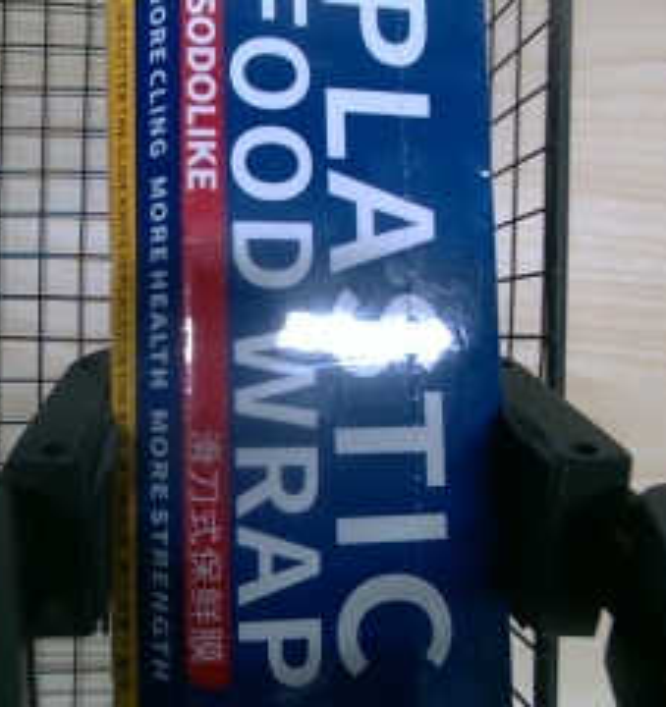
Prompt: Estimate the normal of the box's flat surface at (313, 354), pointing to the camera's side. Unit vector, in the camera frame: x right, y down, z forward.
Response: (0.27, -0.07, -0.96)

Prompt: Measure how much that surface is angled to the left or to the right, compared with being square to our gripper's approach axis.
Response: 7° right.

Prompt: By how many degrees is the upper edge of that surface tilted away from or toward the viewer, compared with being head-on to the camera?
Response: 4° away.

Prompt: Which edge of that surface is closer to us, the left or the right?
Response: Left.

